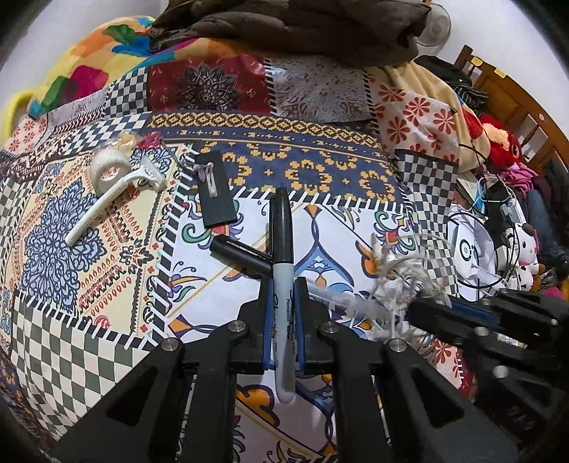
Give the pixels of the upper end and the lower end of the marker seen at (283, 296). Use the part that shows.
(280, 187) and (286, 403)

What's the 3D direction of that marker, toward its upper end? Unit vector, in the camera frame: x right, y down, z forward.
[-0.03, -0.94, 0.35]

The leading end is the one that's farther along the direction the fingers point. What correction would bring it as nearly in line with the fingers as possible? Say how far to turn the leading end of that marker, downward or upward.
Turn it 54° down.

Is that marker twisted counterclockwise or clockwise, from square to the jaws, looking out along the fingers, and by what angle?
2° CCW.

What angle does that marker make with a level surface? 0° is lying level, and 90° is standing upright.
8°.

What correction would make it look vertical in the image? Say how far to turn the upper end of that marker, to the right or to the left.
Turn it 1° right.

